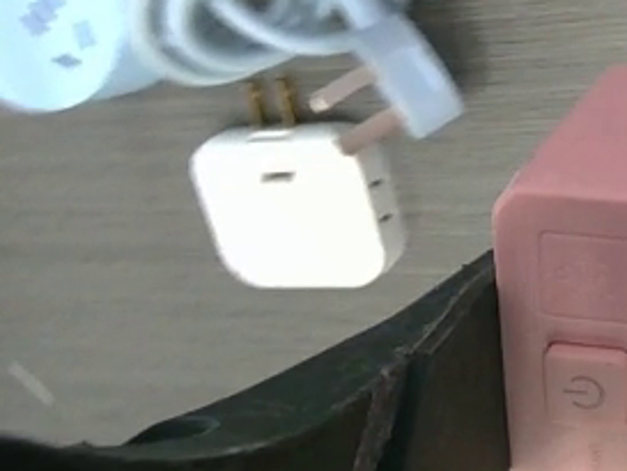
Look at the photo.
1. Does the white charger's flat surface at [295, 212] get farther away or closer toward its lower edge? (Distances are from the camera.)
Farther away
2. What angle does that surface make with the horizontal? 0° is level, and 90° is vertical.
2 degrees
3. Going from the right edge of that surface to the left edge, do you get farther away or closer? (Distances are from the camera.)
Farther away
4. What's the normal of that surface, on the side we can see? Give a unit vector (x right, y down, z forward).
[-0.57, 0.39, -0.73]
